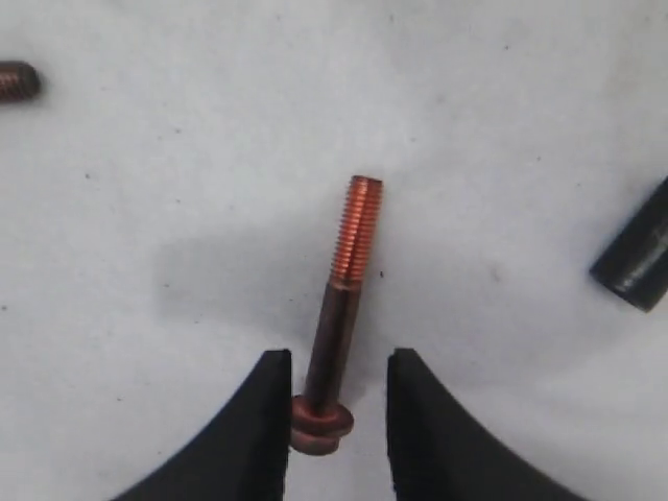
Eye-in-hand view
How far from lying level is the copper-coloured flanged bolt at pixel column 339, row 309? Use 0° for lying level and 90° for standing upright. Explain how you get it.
Ends: lower column 309, row 454; upper column 367, row 177
Axis, upper to lower (right, down, forward): [-0.20, 0.97, 0.14]
Up: [0.05, 0.27, -0.96]
Result: 6 degrees
